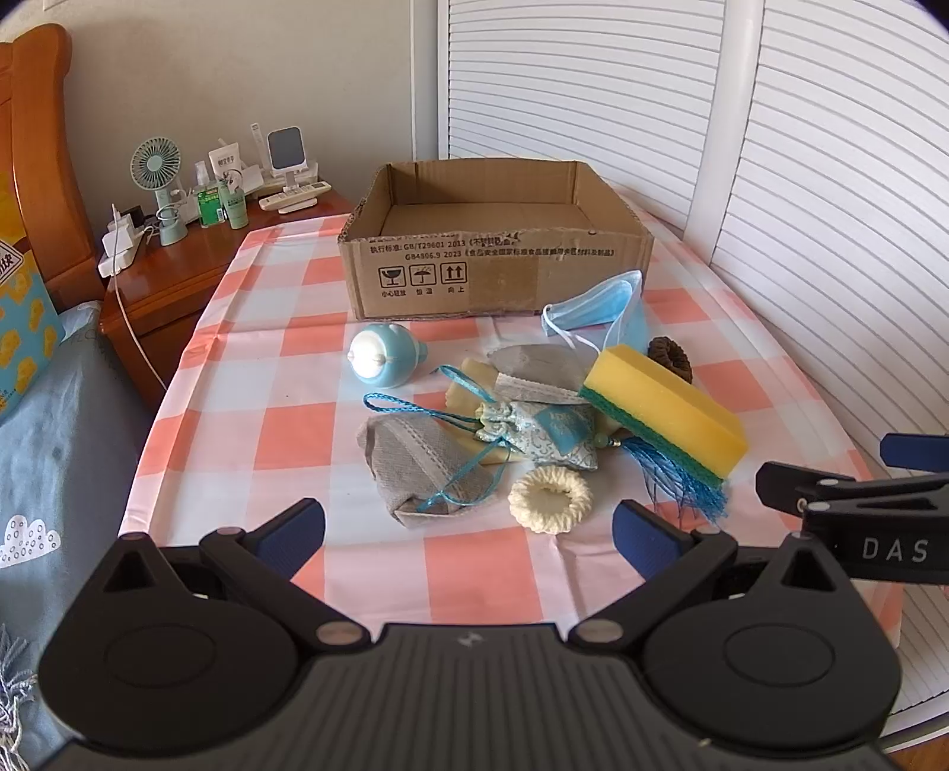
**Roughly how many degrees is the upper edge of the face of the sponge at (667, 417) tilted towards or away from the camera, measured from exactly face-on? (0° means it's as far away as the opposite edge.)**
Towards the camera by 12°.

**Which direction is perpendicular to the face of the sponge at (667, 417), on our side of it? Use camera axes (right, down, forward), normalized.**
[-0.48, 0.14, -0.87]

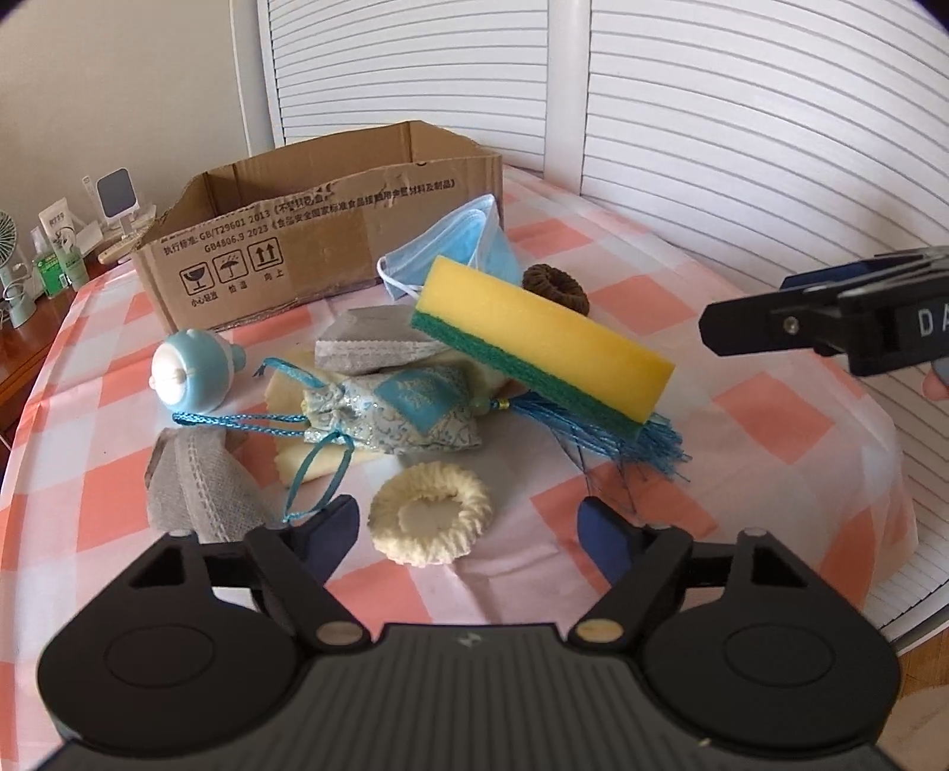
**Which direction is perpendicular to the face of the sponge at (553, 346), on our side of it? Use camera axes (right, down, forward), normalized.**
[-0.26, 0.23, -0.94]

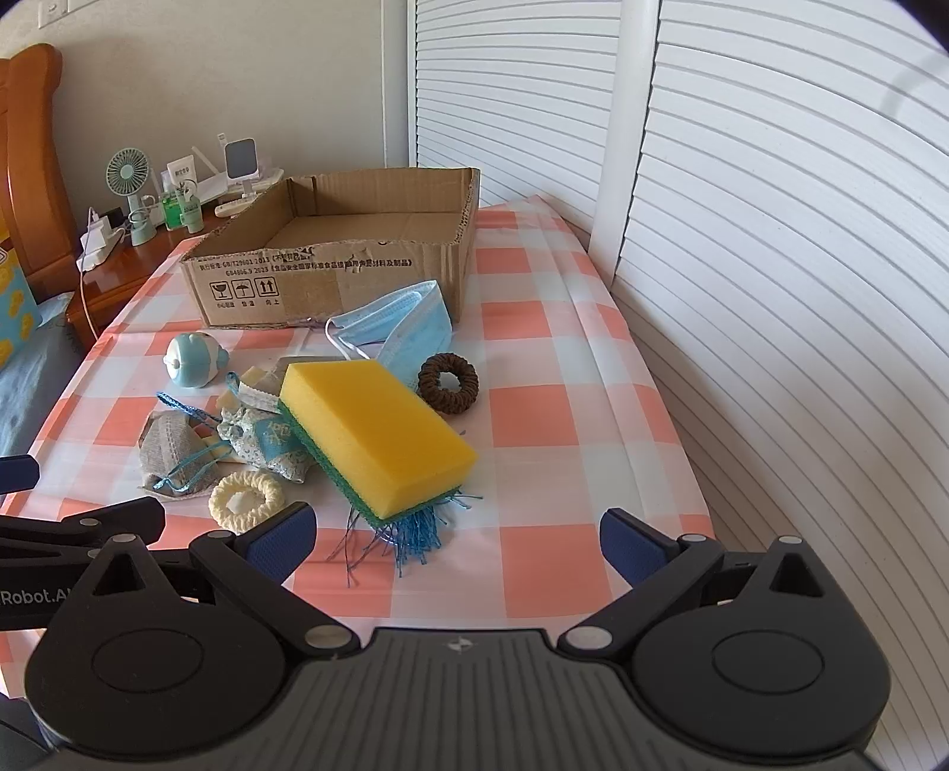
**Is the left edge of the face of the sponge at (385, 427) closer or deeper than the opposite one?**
Closer.

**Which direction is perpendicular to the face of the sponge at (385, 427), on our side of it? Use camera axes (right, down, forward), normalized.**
[0.46, -0.80, -0.39]

